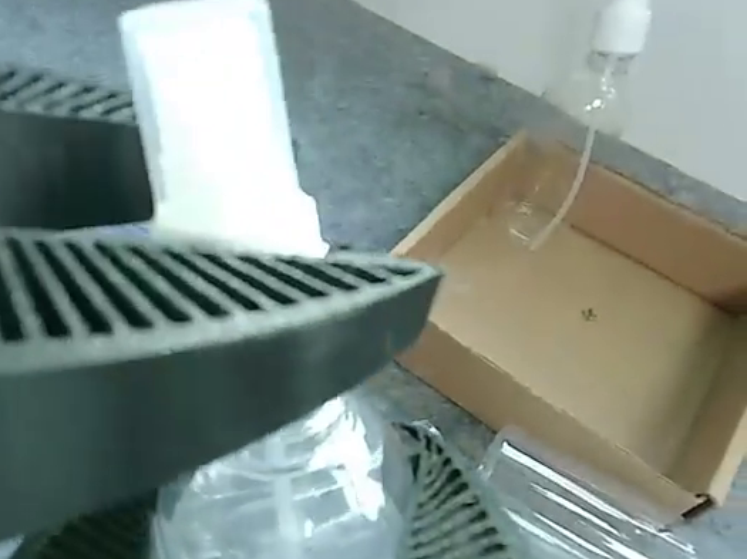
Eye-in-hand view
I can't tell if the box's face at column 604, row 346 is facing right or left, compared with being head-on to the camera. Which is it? Right
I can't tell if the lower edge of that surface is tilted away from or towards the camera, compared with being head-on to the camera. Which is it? Towards
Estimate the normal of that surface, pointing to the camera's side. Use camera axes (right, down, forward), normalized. x=0.18, y=-0.65, z=-0.74
